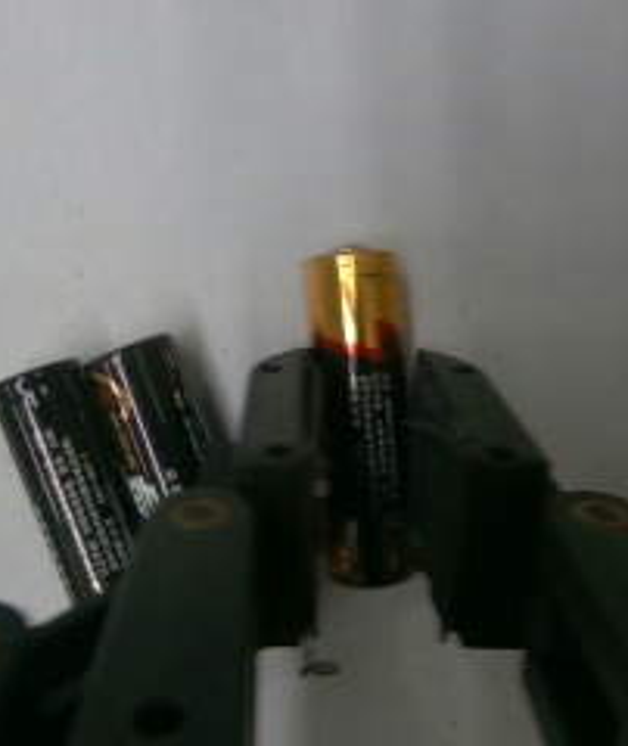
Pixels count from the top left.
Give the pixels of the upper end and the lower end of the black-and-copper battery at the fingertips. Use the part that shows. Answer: (354, 249) and (375, 586)
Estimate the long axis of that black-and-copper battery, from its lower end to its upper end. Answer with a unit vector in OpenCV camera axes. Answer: [-0.06, -1.00, -0.05]
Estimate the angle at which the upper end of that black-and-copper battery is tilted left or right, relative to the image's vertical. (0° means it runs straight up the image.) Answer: 3° left
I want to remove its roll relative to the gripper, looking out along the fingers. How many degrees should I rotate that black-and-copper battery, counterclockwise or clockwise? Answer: turn it 4° clockwise
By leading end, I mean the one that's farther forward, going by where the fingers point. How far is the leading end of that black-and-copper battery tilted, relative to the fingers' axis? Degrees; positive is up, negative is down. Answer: 75
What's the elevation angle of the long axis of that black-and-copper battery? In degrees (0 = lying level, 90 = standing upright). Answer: 0°
